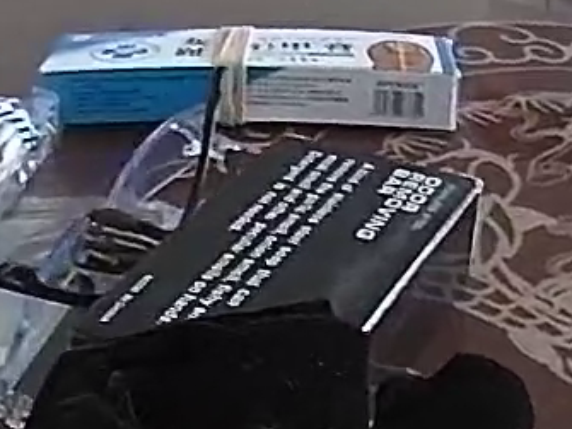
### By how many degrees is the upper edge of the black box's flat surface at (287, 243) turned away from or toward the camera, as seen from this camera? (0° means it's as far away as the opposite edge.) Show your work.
Normal (right, down, forward): [-0.03, -0.85, -0.52]
Result: away by 57°

